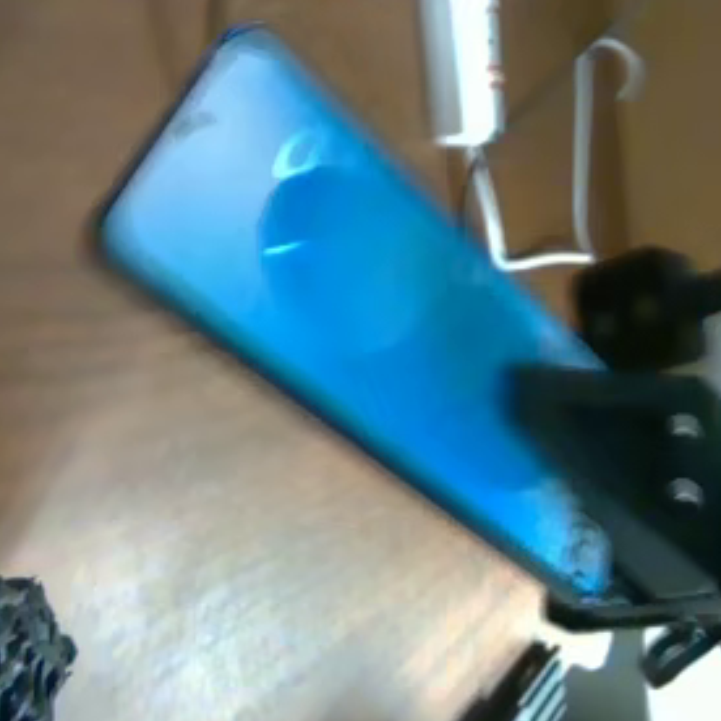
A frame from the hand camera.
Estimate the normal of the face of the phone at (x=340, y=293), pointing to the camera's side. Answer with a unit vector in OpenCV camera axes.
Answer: [0.65, -0.27, -0.71]
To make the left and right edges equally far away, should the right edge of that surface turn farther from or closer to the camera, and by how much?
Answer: Turn it 42 degrees closer to the camera.
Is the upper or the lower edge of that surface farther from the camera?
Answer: The upper edge.
